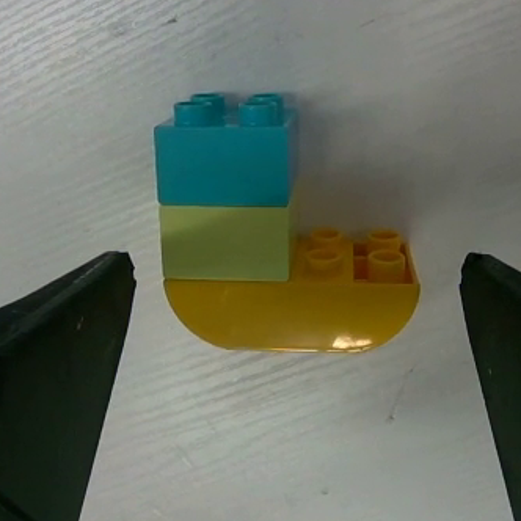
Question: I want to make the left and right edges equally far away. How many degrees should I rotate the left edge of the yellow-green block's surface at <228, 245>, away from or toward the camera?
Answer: turn it 12° toward the camera

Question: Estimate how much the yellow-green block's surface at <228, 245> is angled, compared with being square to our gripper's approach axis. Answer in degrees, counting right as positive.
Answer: -5

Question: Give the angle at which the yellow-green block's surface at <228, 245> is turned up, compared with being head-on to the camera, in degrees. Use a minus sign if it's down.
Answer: -21

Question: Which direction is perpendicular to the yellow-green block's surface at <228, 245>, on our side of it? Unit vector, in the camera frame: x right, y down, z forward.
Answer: x=-0.14, y=0.37, z=-0.92

